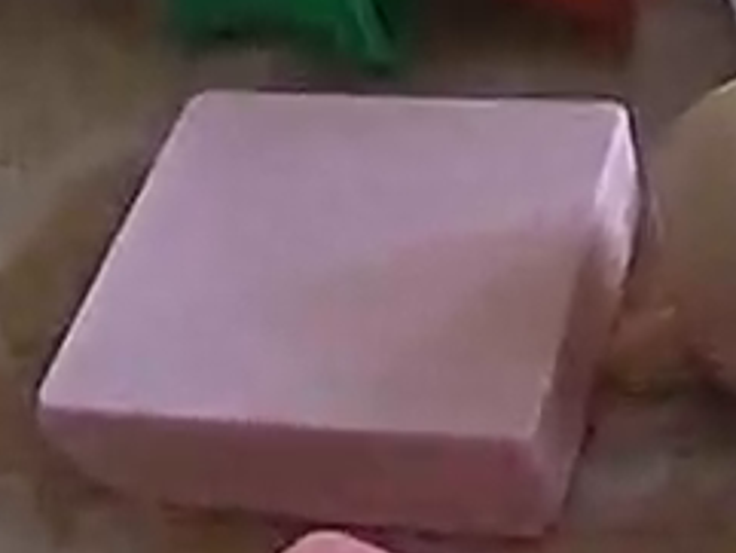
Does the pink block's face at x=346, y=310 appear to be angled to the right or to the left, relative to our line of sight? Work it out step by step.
Normal (right, down, forward): x=-0.17, y=-0.72, z=-0.67
Result: Left
